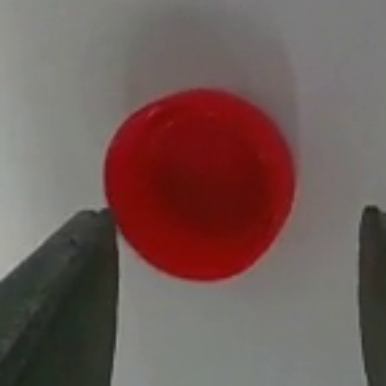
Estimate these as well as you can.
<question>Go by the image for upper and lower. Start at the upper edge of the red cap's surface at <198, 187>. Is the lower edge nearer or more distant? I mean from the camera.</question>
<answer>More distant</answer>
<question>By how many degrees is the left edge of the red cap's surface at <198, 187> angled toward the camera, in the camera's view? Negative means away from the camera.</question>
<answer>-14</answer>
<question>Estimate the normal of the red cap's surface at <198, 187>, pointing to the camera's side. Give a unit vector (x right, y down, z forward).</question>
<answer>[-0.23, 0.24, -0.94]</answer>
